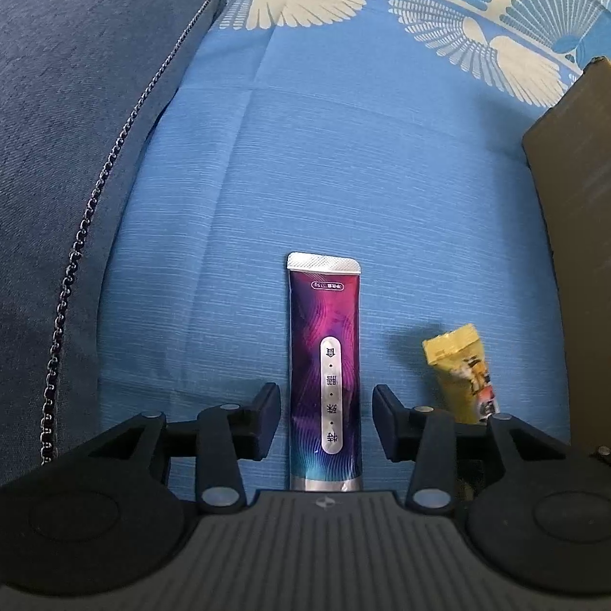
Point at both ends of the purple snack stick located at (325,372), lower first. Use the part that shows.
(324,491) and (325,252)
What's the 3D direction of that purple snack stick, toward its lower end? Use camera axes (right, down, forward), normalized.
(-0.02, 0.94, -0.35)
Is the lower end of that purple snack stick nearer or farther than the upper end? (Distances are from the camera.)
Nearer
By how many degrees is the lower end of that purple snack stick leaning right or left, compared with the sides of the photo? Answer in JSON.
{"direction": "none", "degrees": 0}
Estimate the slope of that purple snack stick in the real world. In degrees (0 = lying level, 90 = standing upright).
2°
